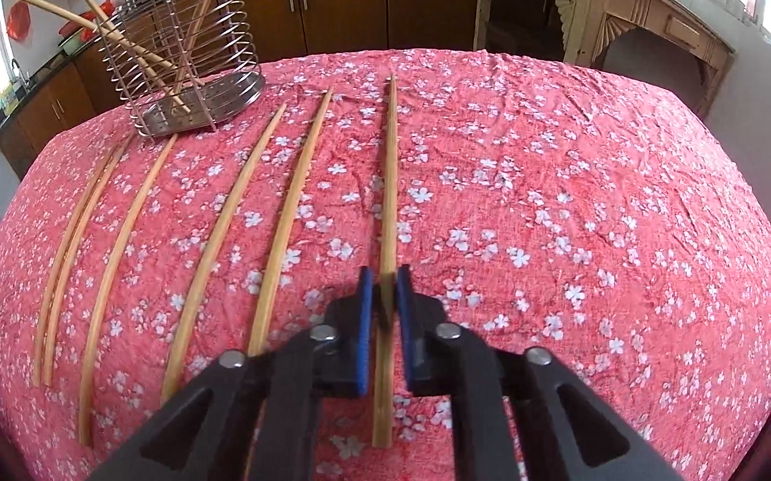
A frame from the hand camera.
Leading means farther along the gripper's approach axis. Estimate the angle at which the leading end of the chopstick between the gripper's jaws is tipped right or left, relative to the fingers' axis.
2° right

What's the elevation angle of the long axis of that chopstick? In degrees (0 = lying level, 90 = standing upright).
0°

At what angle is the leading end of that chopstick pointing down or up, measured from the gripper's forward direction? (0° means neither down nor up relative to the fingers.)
35° up

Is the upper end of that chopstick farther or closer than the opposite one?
farther

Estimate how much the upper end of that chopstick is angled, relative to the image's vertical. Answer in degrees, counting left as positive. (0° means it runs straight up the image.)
-2

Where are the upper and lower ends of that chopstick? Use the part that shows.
<393, 73> and <381, 447>

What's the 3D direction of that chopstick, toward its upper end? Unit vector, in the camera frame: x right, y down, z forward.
(0.03, -0.84, 0.54)

